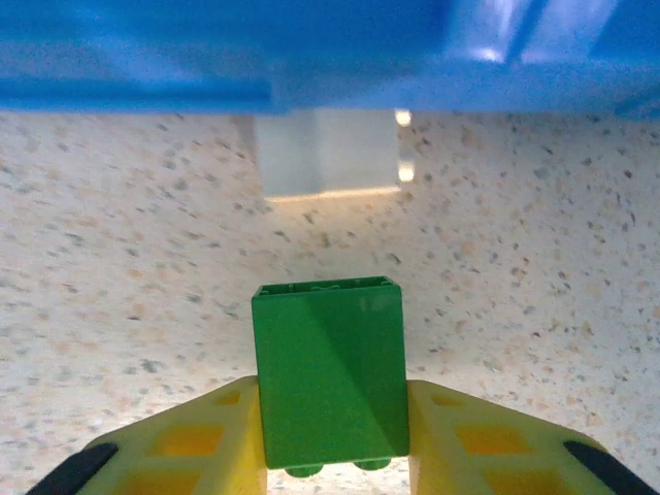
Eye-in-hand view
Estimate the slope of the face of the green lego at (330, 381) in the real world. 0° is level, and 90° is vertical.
3°
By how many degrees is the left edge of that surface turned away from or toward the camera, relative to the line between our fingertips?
4° toward
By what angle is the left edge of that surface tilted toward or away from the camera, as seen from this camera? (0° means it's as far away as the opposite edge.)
4° toward
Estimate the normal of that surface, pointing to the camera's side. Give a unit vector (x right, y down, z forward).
x=0.06, y=0.04, z=-1.00
